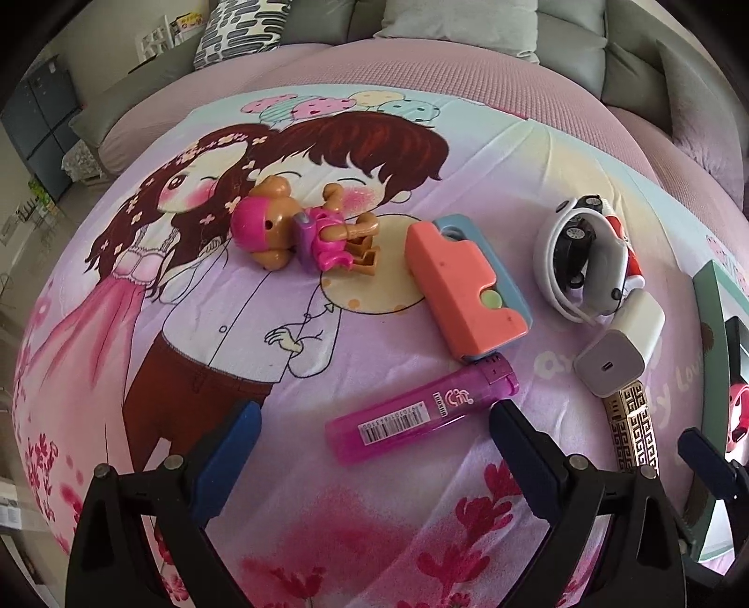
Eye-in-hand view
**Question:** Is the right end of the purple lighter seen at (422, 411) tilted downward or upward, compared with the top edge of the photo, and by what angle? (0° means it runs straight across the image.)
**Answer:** 23 deg up

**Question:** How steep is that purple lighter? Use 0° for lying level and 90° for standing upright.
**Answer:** 0 deg

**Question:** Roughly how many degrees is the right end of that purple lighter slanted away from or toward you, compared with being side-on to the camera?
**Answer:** 10 deg away

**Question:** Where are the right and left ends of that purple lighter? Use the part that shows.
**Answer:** (512, 369) and (329, 446)

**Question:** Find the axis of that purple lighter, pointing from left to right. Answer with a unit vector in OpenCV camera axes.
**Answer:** [0.93, -0.33, 0.13]

